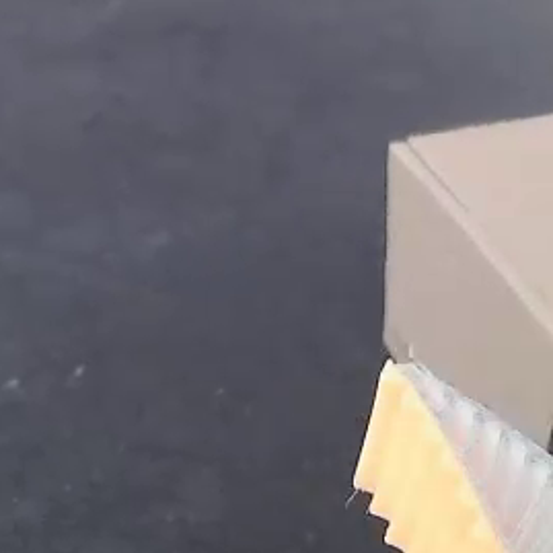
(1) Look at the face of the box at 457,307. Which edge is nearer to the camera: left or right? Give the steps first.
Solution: Normal (right, down, forward): x=-0.95, y=0.18, z=-0.26
Result: the right edge
